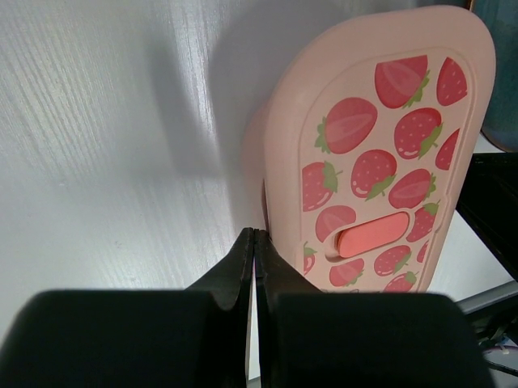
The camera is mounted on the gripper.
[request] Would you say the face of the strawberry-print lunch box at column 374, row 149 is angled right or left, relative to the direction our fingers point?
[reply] right
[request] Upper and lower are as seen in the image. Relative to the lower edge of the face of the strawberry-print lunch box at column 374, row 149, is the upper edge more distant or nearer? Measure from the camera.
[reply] nearer
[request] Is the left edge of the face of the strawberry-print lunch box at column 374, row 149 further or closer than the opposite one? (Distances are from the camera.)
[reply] closer
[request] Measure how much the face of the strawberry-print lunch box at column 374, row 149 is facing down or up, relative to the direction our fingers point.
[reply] 19 degrees up
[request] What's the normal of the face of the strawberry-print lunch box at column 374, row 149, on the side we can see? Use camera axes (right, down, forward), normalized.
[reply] [0.32, 0.48, -0.82]
